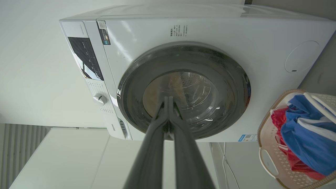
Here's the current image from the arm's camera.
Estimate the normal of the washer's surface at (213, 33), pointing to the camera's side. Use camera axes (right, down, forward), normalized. (-0.02, 0.64, -0.77)
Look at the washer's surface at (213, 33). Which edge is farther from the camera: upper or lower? lower
